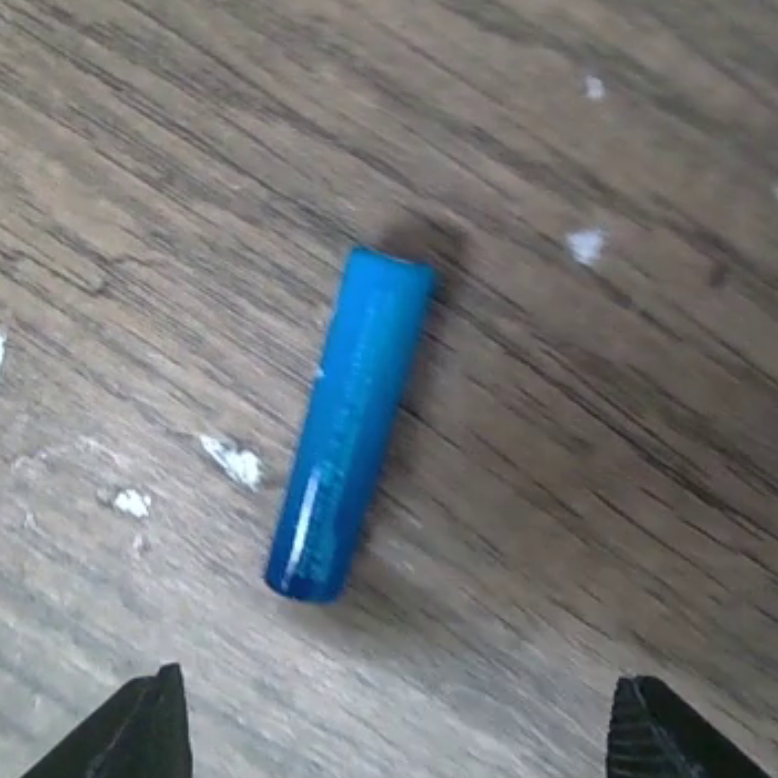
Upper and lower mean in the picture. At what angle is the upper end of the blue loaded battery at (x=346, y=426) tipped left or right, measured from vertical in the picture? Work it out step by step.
Ends: upper (x=392, y=254); lower (x=300, y=600)
Result: Right by 15 degrees

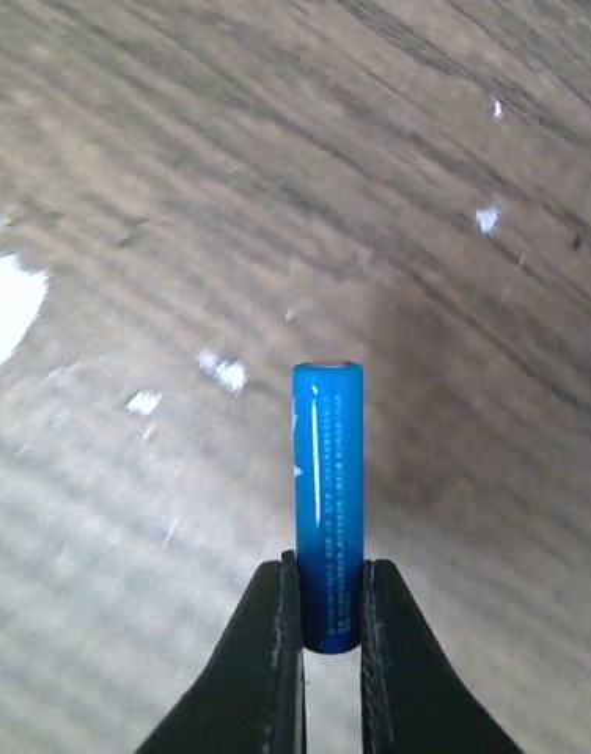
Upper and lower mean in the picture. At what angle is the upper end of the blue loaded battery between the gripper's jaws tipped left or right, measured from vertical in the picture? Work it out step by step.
Ends: upper (x=329, y=362); lower (x=333, y=652)
Result: Left by 1 degree

